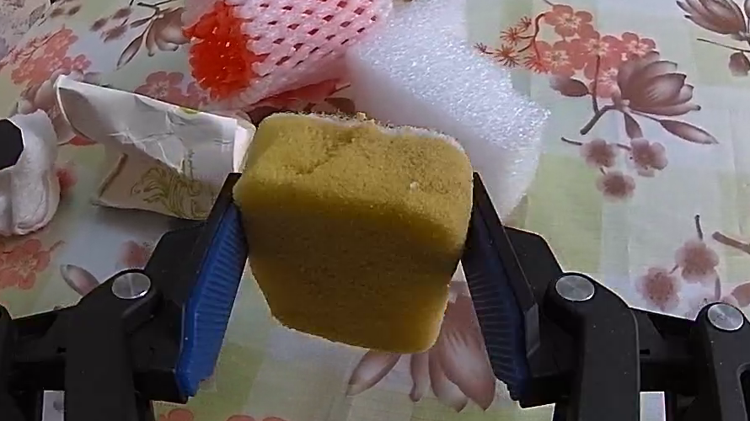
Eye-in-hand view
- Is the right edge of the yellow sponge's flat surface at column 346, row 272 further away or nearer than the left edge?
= nearer
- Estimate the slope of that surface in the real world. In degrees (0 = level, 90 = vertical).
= 81 degrees
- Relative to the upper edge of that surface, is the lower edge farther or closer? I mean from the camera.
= farther
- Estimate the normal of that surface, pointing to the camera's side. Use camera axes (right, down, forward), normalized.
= [-0.21, 0.75, -0.62]
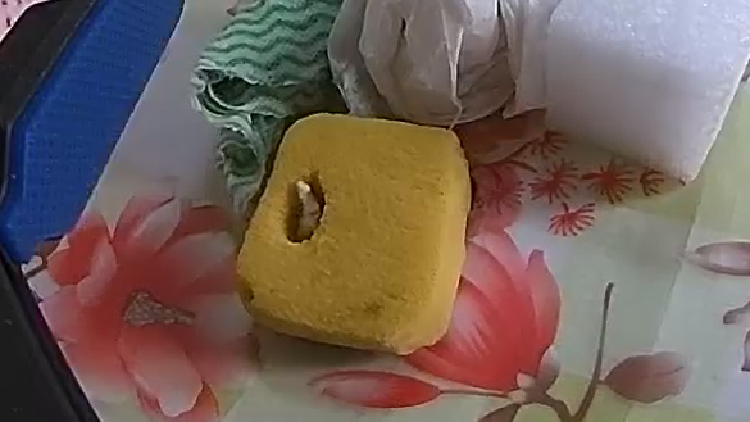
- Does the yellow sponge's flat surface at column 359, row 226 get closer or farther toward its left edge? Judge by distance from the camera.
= farther
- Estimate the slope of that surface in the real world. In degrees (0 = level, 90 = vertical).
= 4 degrees
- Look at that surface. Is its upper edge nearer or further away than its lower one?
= further away
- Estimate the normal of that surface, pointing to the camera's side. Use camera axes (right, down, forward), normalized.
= [-0.18, -0.42, -0.89]
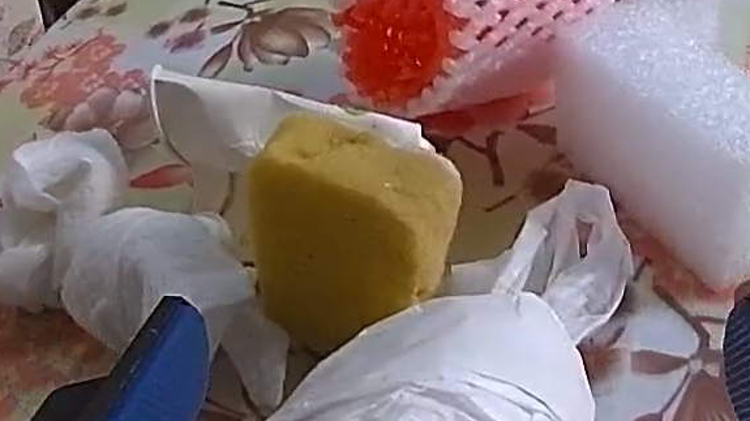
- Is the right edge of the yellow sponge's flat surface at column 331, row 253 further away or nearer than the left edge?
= nearer
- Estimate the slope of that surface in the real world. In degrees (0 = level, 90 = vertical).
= 76 degrees
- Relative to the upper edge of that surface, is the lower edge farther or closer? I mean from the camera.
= farther
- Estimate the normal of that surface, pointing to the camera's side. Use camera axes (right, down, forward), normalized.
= [-0.46, 0.52, -0.72]
